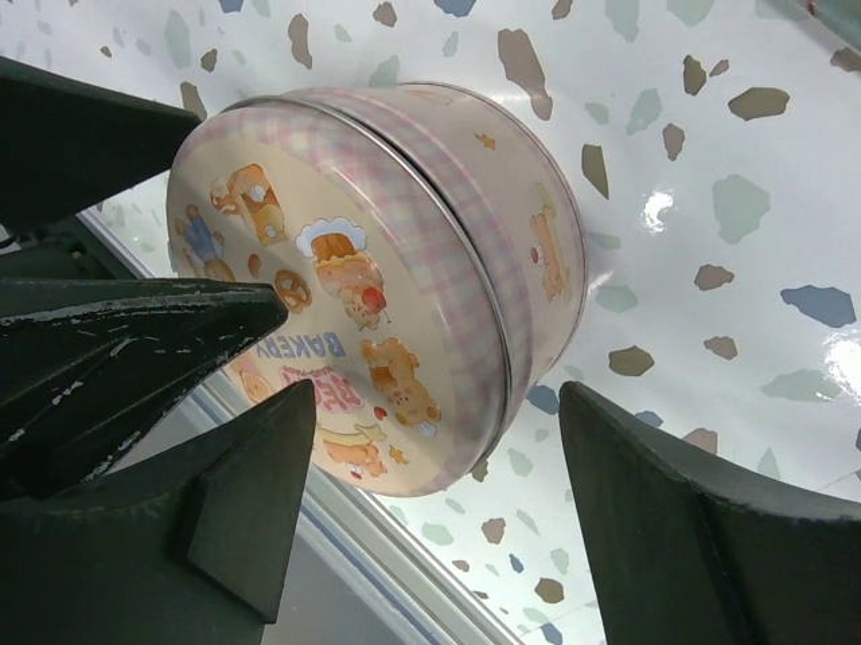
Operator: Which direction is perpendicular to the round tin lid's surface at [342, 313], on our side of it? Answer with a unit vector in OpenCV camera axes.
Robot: x=-0.56, y=0.46, z=-0.69
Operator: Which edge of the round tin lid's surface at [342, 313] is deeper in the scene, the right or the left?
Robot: left
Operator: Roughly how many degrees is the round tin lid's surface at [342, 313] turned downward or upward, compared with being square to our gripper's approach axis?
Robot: up by 16°
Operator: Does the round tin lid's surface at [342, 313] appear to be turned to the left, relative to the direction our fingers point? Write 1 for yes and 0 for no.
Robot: 1
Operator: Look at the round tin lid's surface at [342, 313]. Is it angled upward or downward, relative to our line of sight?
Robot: down
